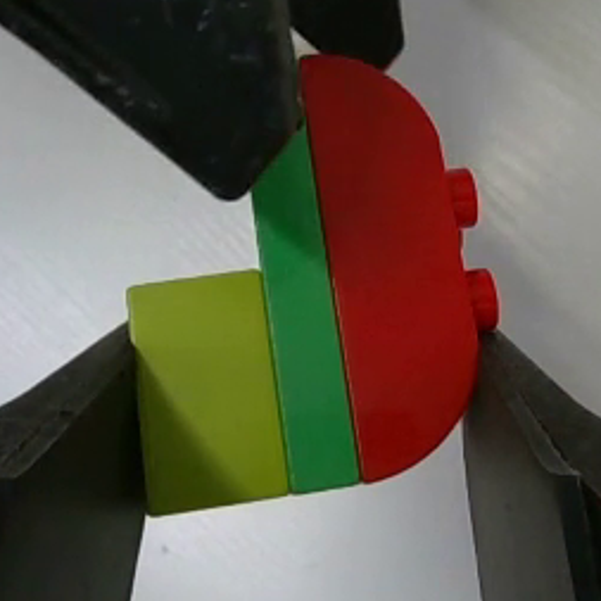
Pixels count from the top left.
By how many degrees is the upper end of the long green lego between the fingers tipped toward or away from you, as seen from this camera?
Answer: away from me by 11 degrees
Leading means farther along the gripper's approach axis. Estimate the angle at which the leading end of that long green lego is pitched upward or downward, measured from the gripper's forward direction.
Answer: upward by 25 degrees
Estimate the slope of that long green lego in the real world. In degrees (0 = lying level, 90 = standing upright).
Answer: 9 degrees
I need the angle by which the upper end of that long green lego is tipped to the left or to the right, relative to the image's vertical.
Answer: to the left by 8 degrees
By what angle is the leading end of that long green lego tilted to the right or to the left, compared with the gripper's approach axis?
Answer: to the left by 9 degrees
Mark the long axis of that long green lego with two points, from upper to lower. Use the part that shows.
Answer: (277, 132) and (325, 489)
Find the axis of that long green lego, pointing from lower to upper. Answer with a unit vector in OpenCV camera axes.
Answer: x=-0.13, y=-0.97, z=0.19
